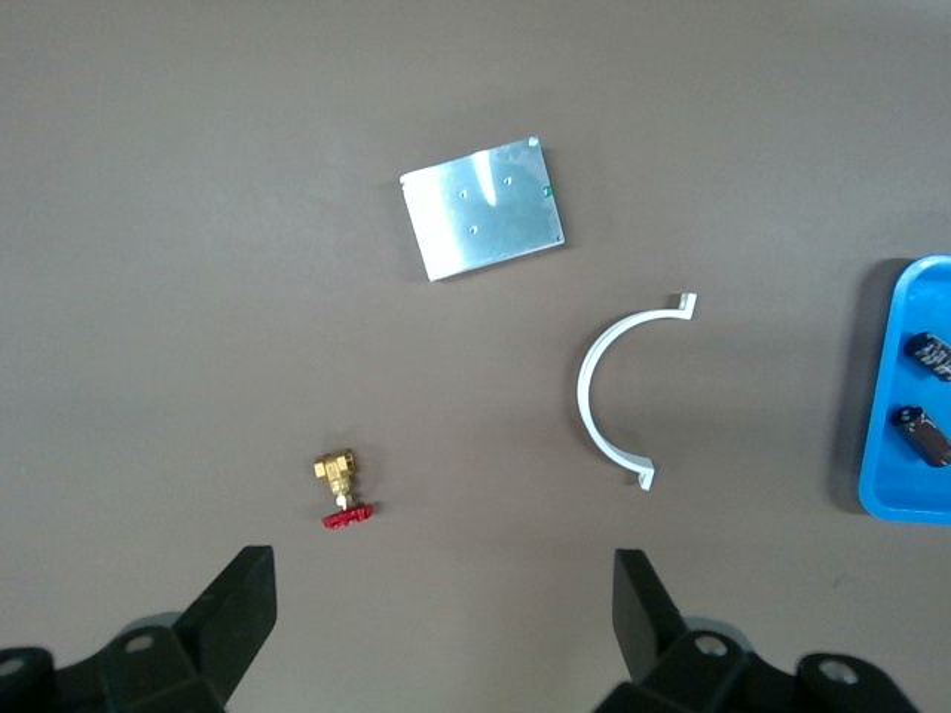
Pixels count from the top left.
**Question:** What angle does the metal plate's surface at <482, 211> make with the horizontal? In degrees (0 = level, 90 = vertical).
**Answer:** 1 deg

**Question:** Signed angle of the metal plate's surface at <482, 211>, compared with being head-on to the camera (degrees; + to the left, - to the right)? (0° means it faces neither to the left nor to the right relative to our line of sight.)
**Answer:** 1

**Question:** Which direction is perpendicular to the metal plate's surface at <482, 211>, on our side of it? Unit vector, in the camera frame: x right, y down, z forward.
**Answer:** (-0.03, 0.16, -0.99)

